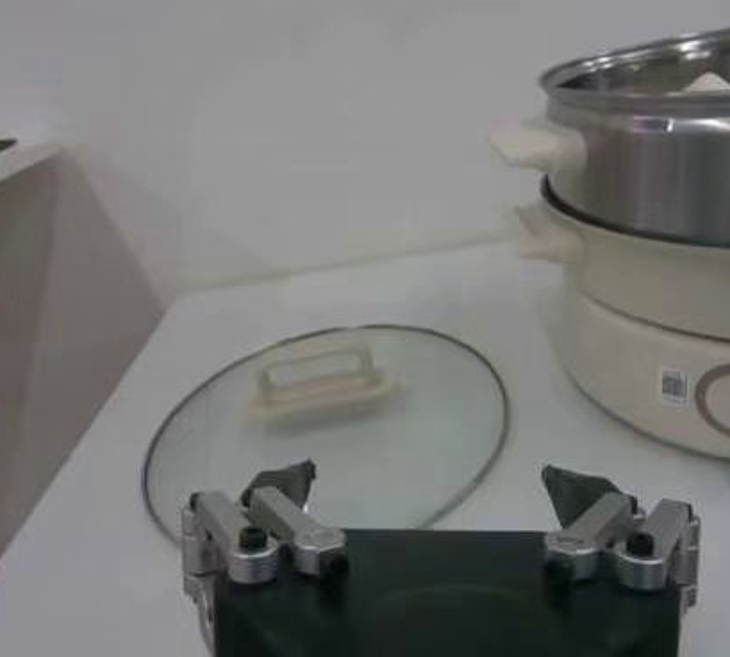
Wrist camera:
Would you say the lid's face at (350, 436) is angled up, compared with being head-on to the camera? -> Yes.
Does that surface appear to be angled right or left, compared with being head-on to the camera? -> Left.
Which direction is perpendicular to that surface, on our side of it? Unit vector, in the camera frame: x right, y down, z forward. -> (-0.17, -0.85, -0.49)
